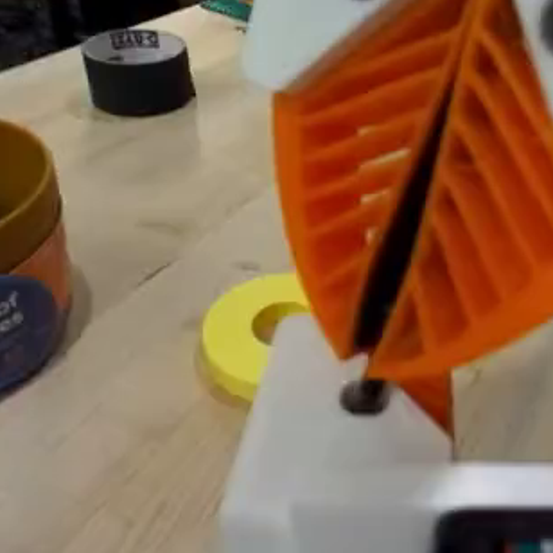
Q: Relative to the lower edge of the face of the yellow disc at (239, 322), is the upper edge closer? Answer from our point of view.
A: no
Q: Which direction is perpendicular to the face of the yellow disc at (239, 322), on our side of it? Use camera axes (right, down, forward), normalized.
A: x=-0.05, y=-0.76, z=-0.65
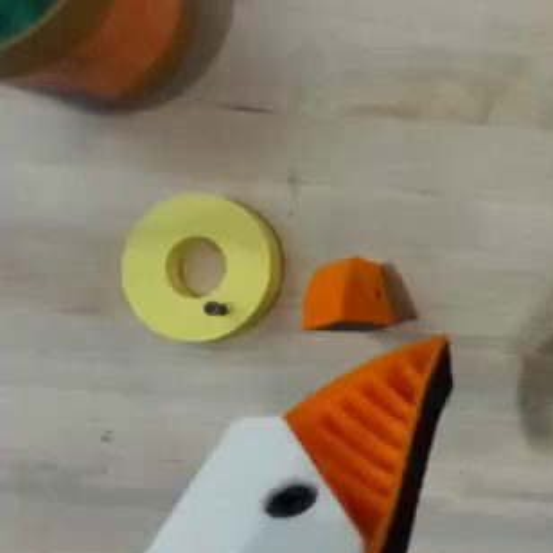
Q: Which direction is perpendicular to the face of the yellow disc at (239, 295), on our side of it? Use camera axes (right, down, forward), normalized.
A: x=-0.43, y=-0.08, z=-0.90
